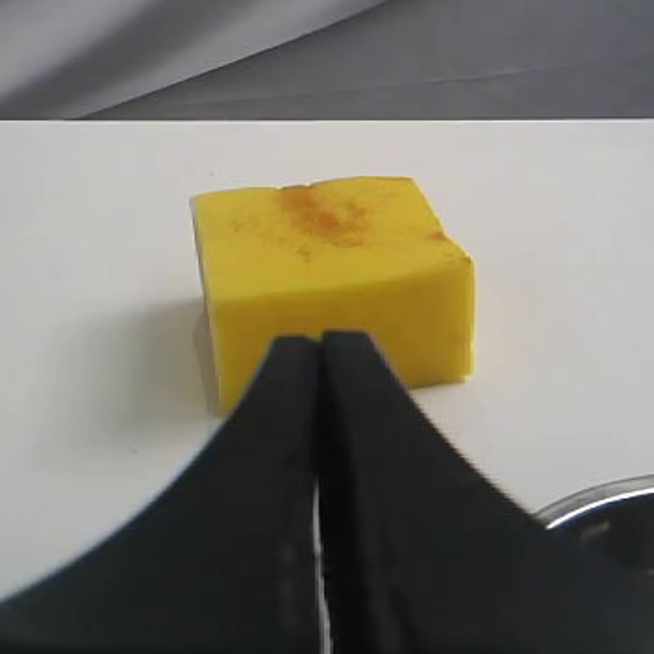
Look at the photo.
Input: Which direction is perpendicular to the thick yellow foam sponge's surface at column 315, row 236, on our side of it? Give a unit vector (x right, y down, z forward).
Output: x=0.03, y=-0.78, z=-0.62
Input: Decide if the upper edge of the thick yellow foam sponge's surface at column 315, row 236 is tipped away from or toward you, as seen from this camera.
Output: away
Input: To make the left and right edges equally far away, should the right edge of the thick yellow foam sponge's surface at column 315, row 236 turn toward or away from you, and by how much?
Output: turn it 2 deg toward me
